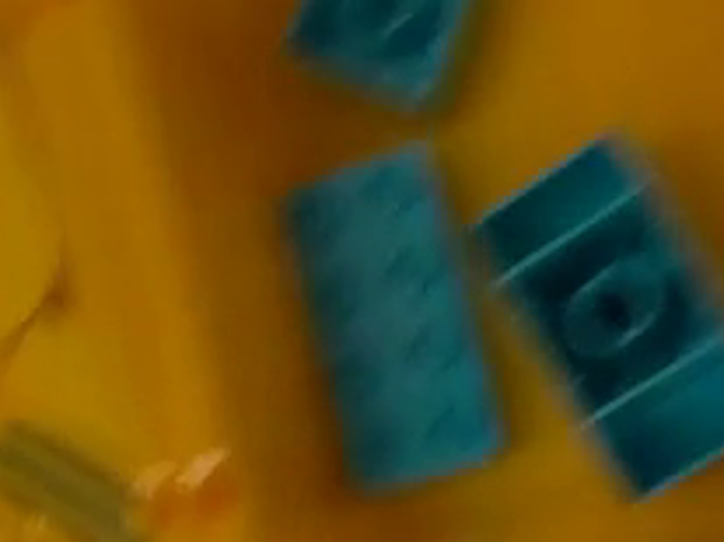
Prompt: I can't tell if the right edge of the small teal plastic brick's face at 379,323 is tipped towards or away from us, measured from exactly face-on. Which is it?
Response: towards us

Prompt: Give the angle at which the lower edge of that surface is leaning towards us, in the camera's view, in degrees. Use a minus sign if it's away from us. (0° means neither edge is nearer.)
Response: 6

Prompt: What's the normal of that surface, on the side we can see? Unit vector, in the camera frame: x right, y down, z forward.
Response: [-0.28, -0.13, -0.95]

